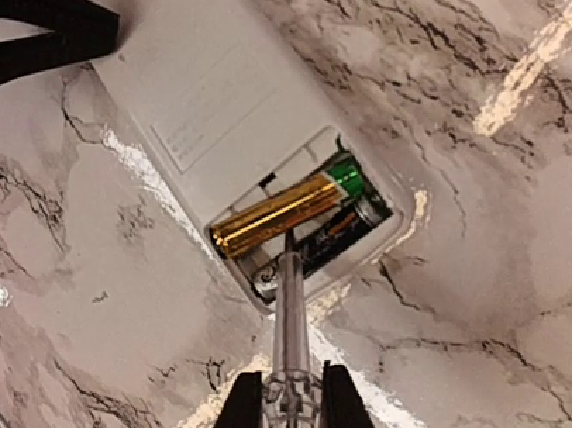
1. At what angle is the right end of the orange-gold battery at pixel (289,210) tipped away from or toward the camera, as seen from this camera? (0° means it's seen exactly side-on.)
Toward by 11°
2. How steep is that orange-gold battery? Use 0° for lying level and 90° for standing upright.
9°
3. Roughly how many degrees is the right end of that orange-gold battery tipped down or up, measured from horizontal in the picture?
Up by 27°
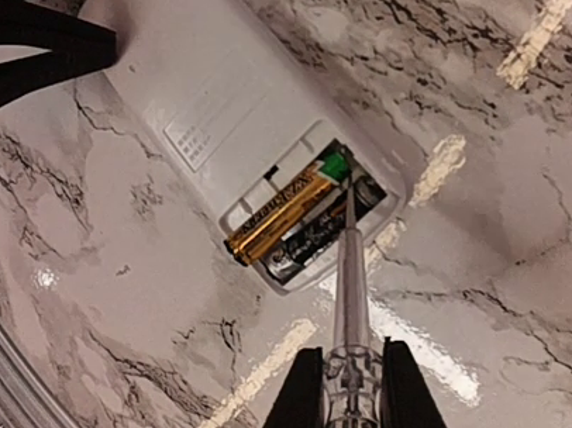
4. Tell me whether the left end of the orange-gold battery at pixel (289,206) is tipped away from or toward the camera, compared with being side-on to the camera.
Away
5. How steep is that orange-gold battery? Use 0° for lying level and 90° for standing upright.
10°
